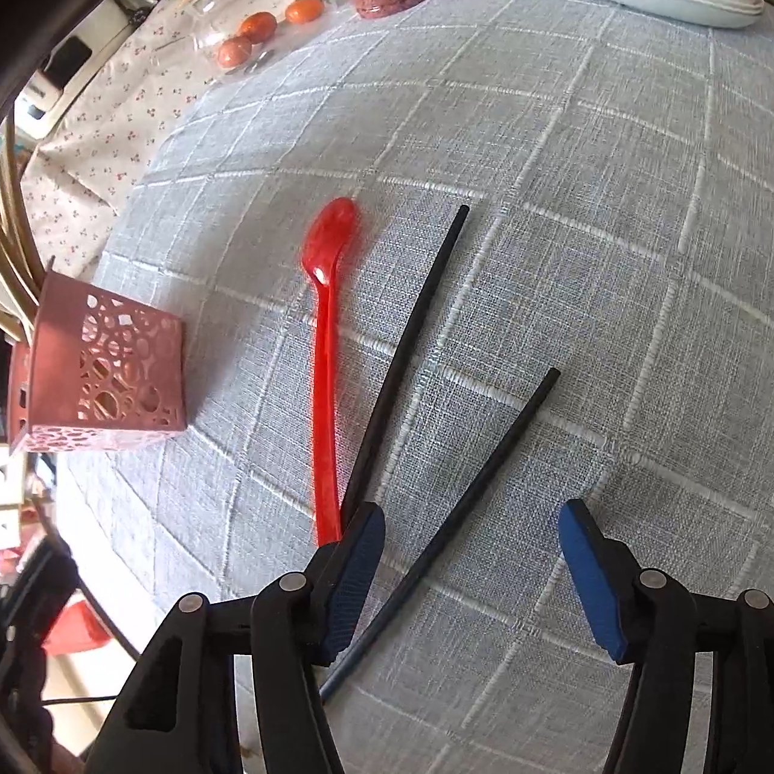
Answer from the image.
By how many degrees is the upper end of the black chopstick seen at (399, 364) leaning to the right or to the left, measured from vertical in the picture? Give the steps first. Ends: upper (466, 205); lower (345, 528)
Result: 21° right.
